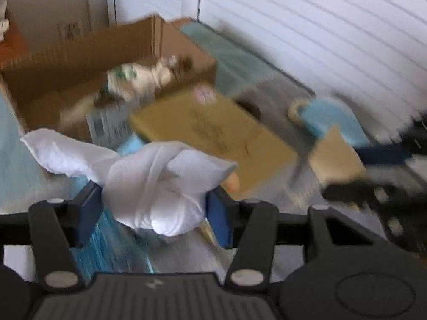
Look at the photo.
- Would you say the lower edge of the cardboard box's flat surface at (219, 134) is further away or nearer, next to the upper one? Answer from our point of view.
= Nearer.
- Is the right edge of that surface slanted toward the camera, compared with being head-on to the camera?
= No.
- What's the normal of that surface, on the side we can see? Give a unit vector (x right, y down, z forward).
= (0.13, -0.63, -0.77)
